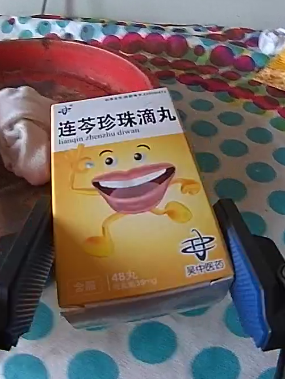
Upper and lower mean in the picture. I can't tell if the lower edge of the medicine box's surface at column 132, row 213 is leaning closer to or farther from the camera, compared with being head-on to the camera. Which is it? Closer
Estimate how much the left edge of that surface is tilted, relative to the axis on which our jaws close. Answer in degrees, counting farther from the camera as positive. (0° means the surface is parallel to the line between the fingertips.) 5
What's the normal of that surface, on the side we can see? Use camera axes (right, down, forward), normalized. (-0.05, -0.53, -0.84)
